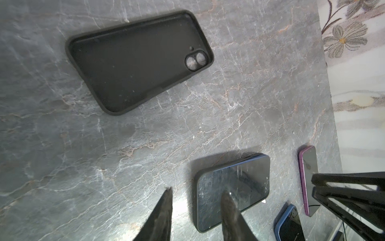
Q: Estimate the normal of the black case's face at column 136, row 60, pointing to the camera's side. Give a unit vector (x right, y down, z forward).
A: [0.47, -0.05, -0.88]
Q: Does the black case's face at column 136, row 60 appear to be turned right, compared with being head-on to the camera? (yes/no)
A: Yes.
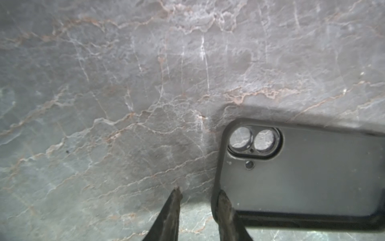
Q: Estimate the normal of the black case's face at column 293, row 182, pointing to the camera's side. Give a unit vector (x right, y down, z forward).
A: [0.01, 0.19, -0.98]
